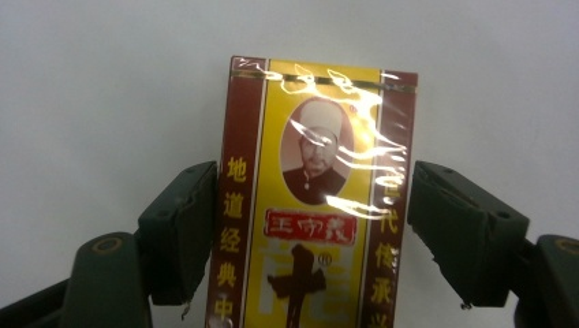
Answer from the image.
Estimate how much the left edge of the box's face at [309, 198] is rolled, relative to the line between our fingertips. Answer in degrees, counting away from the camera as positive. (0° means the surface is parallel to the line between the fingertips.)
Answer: 2
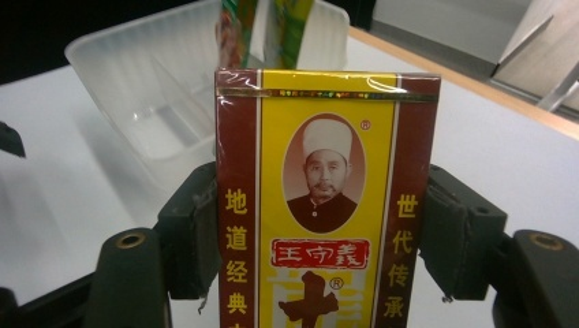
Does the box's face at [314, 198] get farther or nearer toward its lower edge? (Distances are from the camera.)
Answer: farther
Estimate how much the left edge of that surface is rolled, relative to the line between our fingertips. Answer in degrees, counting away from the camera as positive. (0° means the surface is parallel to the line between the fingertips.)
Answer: 0
